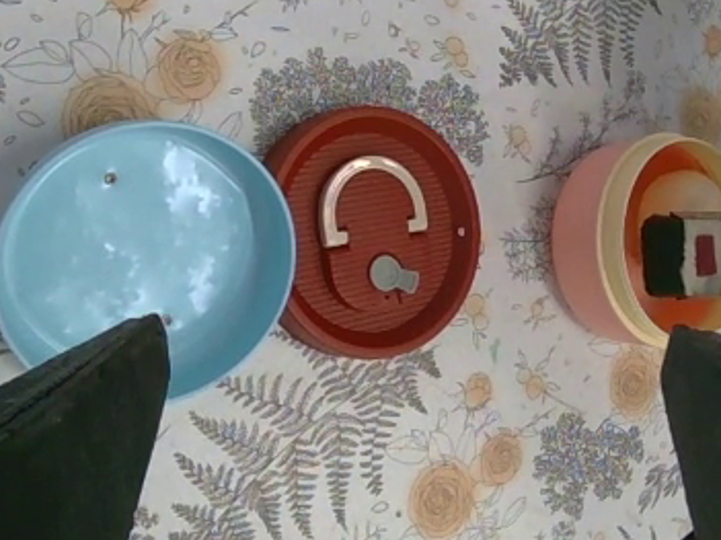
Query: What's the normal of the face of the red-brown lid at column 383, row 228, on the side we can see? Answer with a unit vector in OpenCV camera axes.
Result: x=0.52, y=0.05, z=-0.85
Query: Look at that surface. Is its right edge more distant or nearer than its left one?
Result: more distant
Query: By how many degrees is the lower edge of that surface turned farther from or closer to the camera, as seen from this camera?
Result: farther by 1 degree
